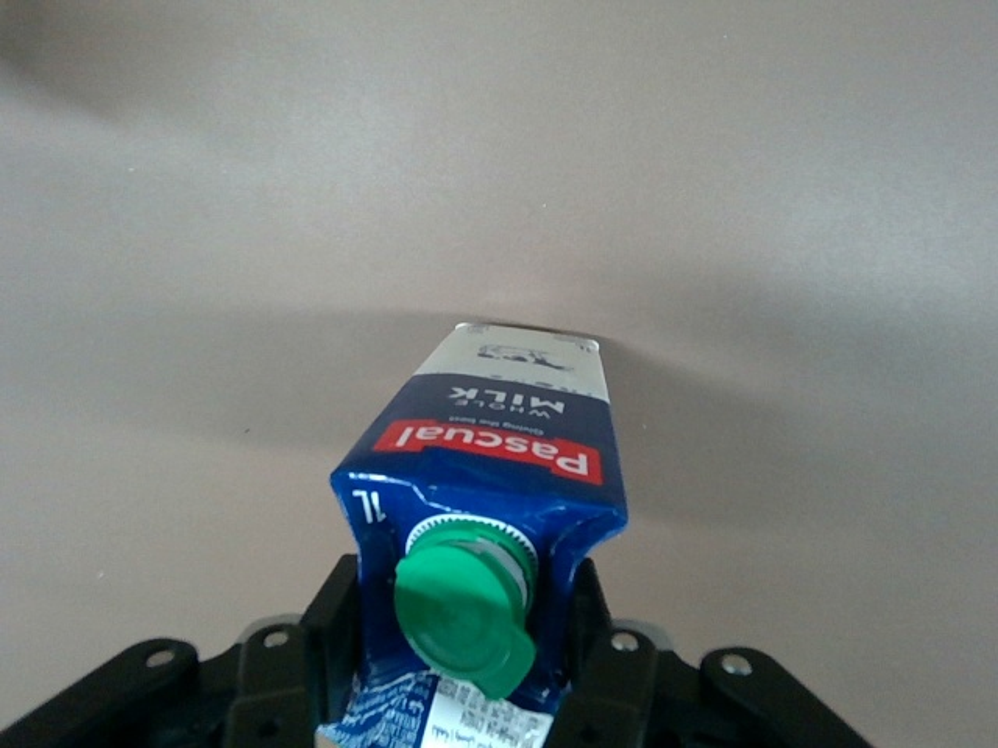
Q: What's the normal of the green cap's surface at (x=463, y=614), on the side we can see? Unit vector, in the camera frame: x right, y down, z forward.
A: [-0.28, 0.16, -0.95]
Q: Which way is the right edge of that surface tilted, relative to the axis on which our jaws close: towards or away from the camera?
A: Towards
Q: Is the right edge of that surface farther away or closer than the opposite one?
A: Closer
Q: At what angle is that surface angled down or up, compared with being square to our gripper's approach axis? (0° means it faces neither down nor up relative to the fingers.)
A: Down by 5 degrees
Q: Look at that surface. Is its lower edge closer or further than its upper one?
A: Further
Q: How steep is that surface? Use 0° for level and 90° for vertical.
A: 14 degrees
